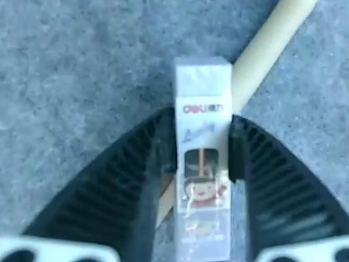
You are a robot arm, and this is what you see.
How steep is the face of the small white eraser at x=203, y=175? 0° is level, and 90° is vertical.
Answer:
13°
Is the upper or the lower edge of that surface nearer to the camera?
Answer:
The upper edge
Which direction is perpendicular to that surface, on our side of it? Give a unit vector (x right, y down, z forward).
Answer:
(0.02, 0.35, -0.94)
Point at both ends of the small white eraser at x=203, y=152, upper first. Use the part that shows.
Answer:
x=207, y=56 and x=198, y=261
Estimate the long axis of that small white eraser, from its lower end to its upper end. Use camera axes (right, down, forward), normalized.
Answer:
(0.02, -0.94, -0.34)
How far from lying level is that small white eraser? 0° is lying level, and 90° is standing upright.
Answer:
10°
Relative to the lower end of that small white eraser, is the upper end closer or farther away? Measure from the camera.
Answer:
Closer
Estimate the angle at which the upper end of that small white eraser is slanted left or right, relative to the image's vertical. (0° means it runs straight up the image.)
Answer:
2° right
